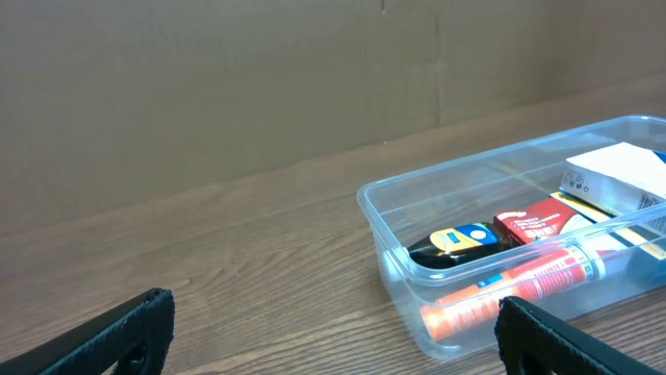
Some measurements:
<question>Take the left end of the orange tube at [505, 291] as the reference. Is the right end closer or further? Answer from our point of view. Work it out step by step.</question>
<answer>Ends: right [597, 253]; left [425, 324]
Axis, left to right (right, down, forward): x=0.94, y=-0.29, z=0.18
Result: further</answer>
